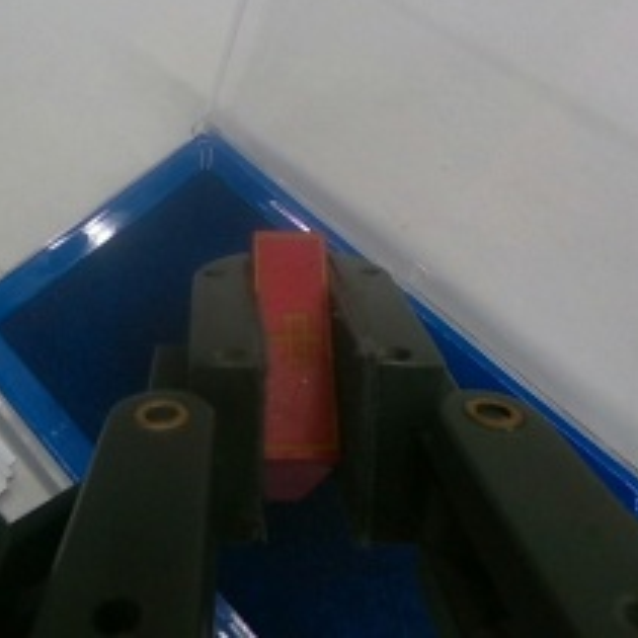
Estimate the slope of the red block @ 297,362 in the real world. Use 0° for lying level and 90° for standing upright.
1 degree
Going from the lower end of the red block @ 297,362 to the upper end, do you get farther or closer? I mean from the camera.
Farther
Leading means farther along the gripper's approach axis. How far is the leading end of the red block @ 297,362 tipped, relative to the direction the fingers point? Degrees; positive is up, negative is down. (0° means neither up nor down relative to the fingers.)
41
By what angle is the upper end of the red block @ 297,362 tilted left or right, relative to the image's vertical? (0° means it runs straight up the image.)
Left by 2 degrees
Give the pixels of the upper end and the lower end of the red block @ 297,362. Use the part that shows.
291,231 and 303,500
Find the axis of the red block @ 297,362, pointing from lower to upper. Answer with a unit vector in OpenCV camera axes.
(-0.05, -0.89, 0.45)
